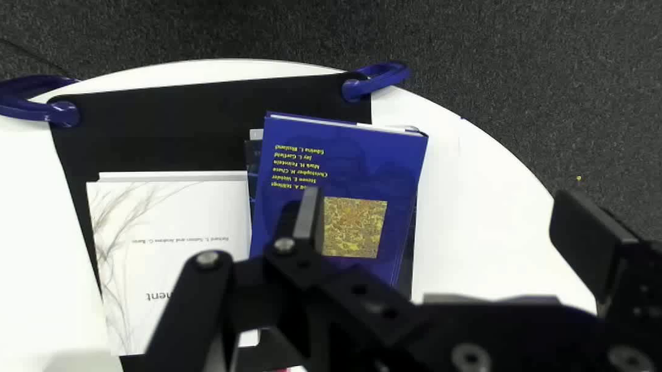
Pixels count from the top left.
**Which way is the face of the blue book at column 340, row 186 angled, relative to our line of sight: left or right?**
right

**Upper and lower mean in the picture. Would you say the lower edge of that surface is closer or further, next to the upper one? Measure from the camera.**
further

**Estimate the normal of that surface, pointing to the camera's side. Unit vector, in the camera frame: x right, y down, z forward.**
(0.13, 0.36, -0.92)

